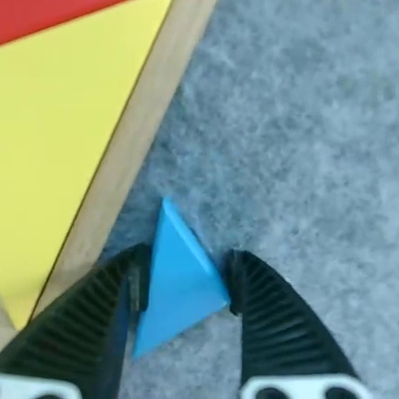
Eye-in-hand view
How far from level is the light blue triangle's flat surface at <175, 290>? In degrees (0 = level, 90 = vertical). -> 13 degrees
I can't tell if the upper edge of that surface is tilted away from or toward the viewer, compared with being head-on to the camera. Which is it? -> toward the viewer
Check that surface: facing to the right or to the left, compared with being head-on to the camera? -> to the left
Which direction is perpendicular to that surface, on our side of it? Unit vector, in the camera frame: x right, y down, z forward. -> (-0.08, 0.26, -0.96)
